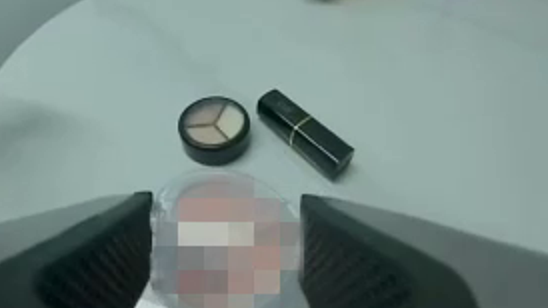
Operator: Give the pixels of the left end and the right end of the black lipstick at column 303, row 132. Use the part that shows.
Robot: column 261, row 96 and column 346, row 169
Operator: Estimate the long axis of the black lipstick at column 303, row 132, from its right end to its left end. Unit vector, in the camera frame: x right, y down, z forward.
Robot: [-0.68, -0.65, 0.34]
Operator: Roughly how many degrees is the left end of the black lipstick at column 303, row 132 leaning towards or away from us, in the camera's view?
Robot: 19 degrees away
